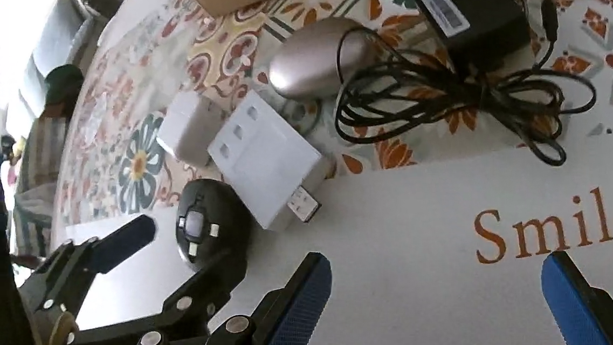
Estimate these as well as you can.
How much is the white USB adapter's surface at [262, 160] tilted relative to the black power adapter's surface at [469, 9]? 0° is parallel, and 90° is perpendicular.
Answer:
8°
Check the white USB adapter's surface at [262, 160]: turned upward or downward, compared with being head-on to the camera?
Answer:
up
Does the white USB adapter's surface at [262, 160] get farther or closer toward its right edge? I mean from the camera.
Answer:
closer
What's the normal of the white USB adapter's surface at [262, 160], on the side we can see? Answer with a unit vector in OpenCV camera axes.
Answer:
x=-0.52, y=-0.28, z=-0.81
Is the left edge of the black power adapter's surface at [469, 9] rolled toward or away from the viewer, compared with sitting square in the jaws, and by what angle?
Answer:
16° away
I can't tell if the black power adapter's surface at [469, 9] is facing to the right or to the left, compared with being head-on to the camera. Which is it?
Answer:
left
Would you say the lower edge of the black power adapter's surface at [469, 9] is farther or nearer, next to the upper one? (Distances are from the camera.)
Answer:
nearer
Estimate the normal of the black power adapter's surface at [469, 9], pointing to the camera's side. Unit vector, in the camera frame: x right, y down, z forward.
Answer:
x=-0.59, y=-0.36, z=-0.73
